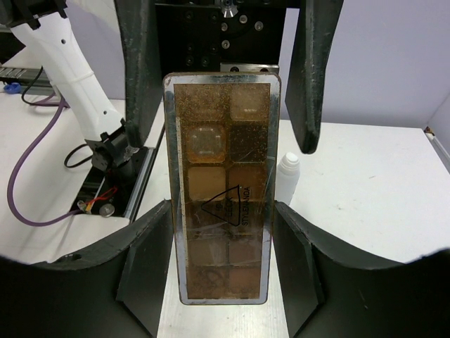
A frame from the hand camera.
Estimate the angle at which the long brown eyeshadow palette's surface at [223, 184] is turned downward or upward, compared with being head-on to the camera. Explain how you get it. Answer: Normal (right, down, forward): (0.01, 0.31, -0.95)
Result: Downward by 21 deg.
